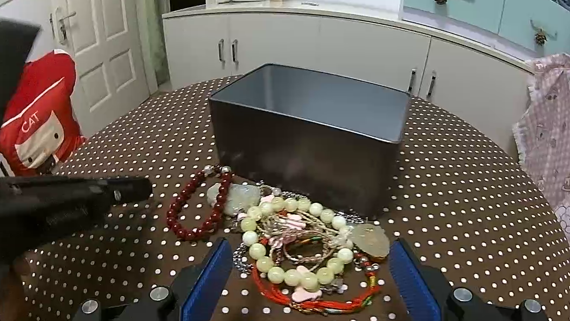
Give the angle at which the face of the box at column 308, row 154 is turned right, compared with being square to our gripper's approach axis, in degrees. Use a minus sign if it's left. -25
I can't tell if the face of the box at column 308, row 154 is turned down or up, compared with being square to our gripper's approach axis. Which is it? down
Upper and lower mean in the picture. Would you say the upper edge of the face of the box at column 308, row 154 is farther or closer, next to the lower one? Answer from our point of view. closer
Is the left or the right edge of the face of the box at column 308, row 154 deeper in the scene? left
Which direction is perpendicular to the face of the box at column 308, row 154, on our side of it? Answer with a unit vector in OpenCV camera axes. [-0.45, 0.55, -0.71]
